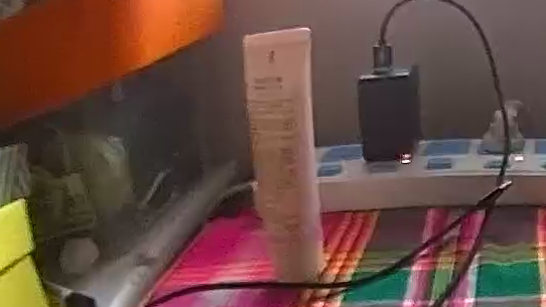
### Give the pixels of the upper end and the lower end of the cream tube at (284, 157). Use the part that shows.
(279, 29) and (300, 285)

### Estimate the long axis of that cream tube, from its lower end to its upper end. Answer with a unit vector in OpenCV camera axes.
[-0.15, -0.97, -0.21]

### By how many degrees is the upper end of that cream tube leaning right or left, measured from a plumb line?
Right by 3°.

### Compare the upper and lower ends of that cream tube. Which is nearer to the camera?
The upper end.

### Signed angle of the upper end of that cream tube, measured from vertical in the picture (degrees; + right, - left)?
-5

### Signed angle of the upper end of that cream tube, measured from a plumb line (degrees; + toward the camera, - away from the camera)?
-5

